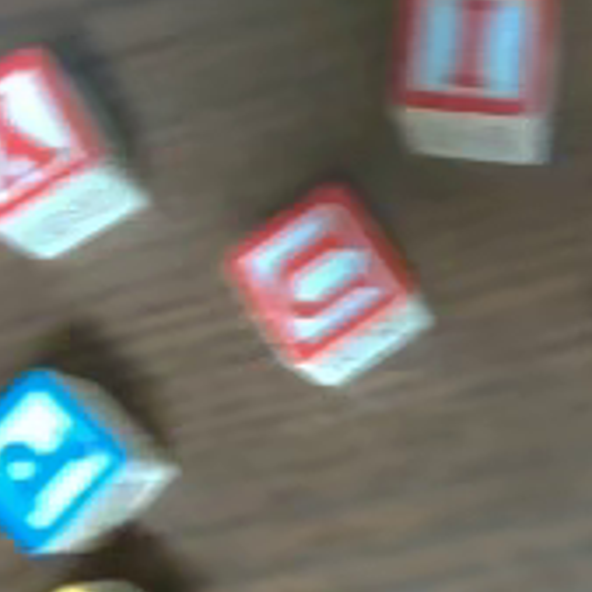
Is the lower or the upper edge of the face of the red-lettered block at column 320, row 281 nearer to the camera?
lower
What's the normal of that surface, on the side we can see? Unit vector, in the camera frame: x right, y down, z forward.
[-0.23, -0.18, -0.96]
